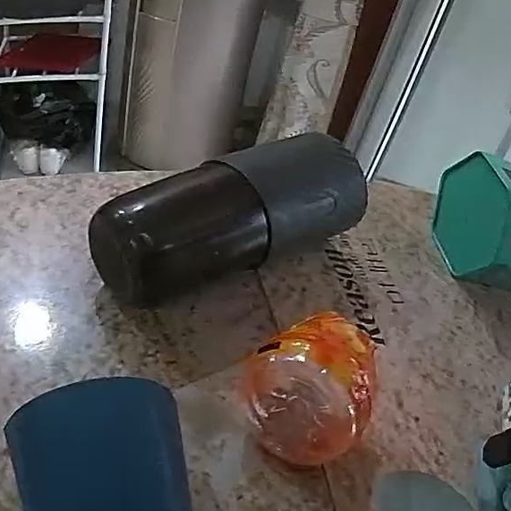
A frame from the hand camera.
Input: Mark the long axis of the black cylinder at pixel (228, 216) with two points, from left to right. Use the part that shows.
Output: (99, 272) and (361, 170)
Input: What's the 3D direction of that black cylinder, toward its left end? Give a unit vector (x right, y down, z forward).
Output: x=-0.77, y=0.36, z=-0.53
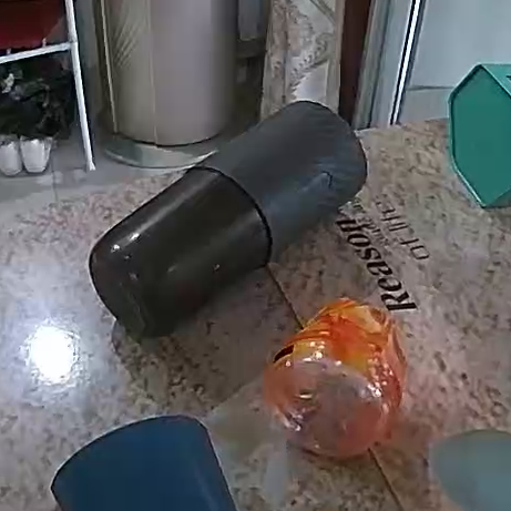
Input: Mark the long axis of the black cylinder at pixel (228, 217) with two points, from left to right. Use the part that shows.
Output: (106, 307) and (353, 131)
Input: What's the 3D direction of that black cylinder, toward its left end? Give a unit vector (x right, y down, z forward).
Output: x=-0.71, y=0.54, z=-0.45
